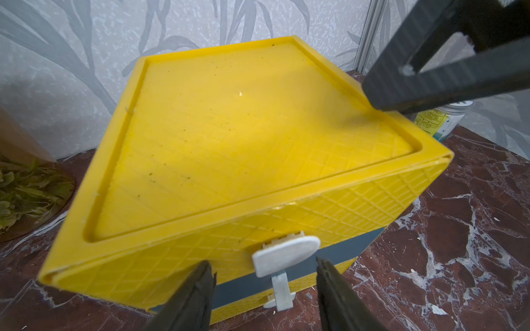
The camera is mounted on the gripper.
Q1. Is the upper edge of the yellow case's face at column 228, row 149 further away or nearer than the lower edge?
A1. further away

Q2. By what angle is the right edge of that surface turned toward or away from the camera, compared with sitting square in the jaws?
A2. 3° toward the camera

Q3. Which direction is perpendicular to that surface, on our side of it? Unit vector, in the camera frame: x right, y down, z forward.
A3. x=-0.04, y=-0.67, z=-0.74

